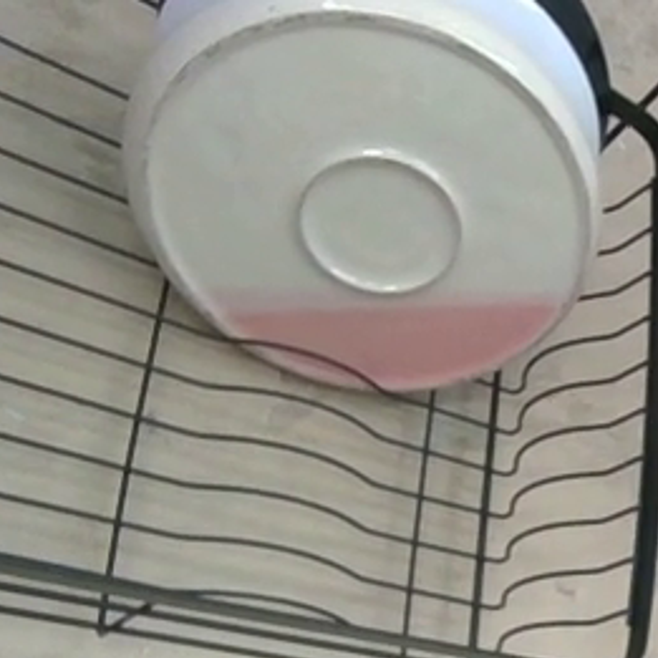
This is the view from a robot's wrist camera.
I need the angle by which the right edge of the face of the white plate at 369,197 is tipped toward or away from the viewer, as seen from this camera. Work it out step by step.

Normal (right, down, forward): x=-0.04, y=0.60, z=-0.80
Result: Toward the viewer by 1 degree

